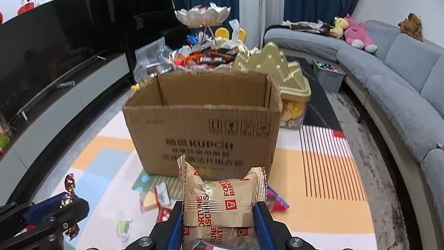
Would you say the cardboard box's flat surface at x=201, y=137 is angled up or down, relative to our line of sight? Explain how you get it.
Normal (right, down, forward): [-0.13, 0.57, -0.81]
Result: down
